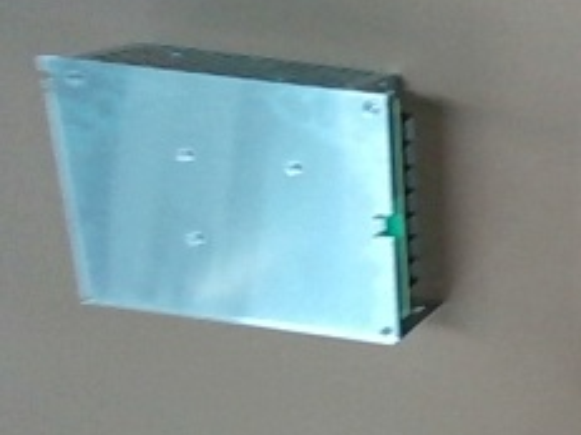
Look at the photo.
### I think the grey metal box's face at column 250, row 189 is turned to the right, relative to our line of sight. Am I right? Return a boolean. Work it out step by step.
Normal (right, down, forward): (-0.51, 0.30, -0.80)
Result: False

